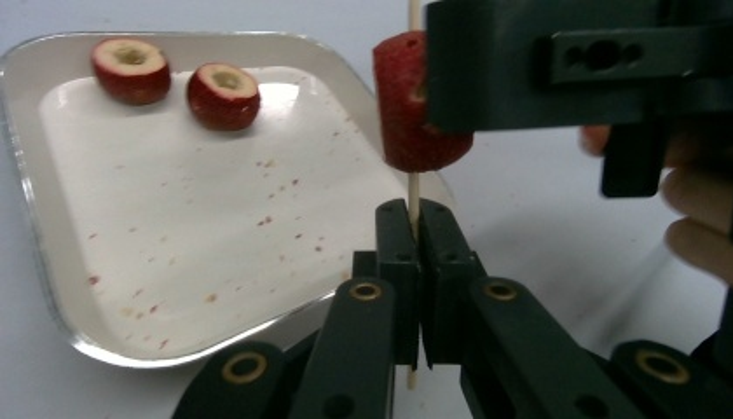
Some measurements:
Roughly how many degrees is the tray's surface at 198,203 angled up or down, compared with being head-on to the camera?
37 degrees up
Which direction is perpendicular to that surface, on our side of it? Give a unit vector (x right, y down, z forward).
(0.33, -0.59, -0.74)
